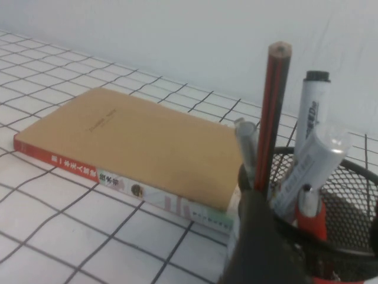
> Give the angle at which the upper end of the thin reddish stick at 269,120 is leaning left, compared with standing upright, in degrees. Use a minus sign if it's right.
6
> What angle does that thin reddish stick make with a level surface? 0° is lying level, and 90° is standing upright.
67°.
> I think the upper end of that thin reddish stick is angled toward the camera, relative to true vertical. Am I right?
Yes.
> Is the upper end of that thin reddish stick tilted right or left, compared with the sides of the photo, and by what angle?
Right by 8°.
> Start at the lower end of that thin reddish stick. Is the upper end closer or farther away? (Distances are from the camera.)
Closer.
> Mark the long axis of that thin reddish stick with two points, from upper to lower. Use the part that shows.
281,42 and 259,195
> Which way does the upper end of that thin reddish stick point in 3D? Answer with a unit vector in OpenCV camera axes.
[-0.07, -0.68, -0.73]
